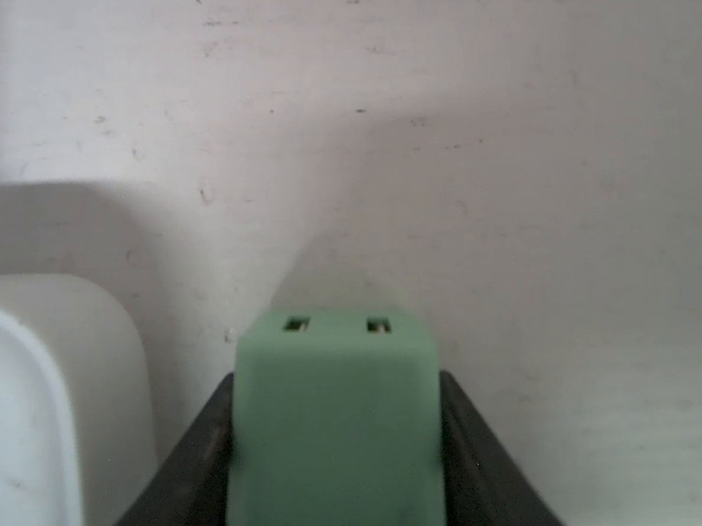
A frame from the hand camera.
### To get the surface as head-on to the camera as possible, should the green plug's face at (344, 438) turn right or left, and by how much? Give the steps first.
Normal (right, down, forward): [0.03, 0.09, -1.00]
Result: turn it 1° left

